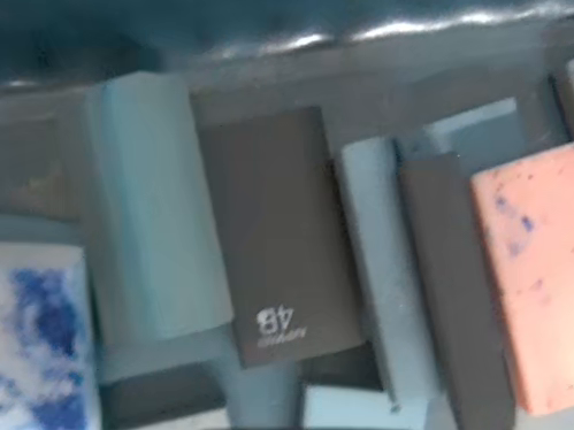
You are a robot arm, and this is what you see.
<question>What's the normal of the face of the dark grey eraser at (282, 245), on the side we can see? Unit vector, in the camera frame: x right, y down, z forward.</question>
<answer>x=0.02, y=-0.07, z=-1.00</answer>
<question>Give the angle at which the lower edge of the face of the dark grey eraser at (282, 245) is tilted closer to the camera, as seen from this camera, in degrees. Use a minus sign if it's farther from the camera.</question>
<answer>2</answer>
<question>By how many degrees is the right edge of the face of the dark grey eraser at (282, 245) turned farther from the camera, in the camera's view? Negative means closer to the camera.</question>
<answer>1</answer>
